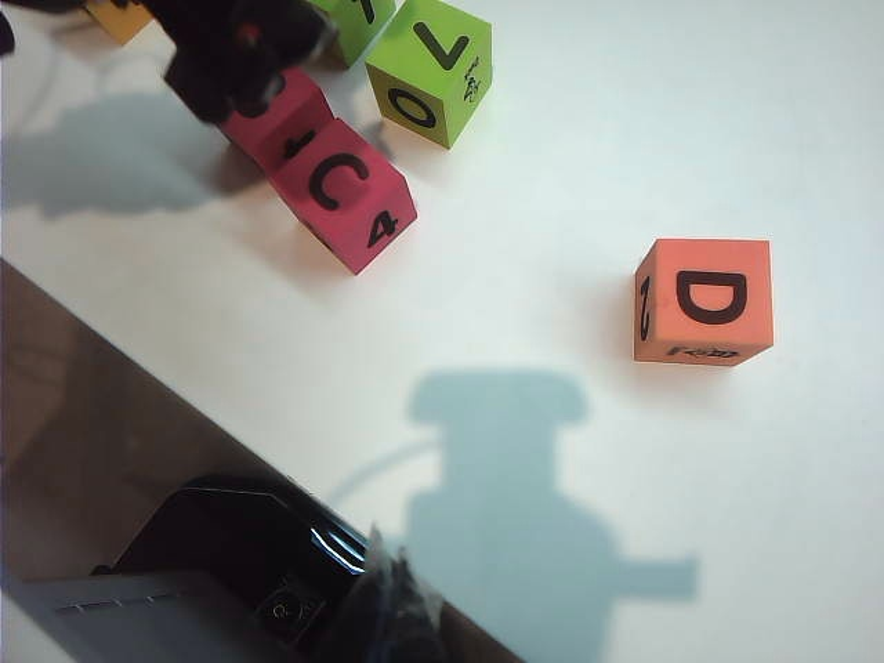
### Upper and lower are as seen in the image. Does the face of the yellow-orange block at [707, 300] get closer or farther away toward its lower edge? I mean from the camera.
Closer.

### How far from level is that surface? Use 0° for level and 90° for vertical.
1°.

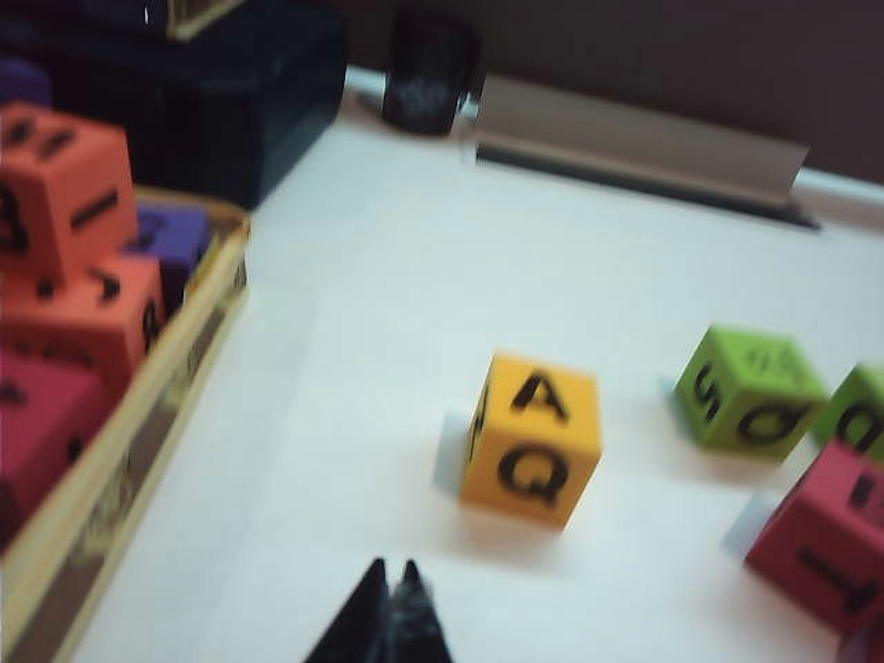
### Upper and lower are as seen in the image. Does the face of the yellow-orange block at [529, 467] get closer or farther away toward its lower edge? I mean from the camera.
Farther away.

